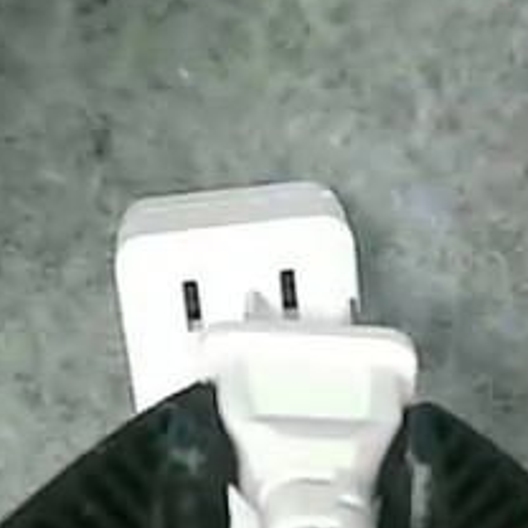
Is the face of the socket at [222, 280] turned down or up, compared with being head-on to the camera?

Down.

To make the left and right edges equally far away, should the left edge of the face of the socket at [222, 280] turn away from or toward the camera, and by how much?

Turn it toward the camera by 4°.

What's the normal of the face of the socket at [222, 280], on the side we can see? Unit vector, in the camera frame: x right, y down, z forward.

x=-0.03, y=0.25, z=-0.97

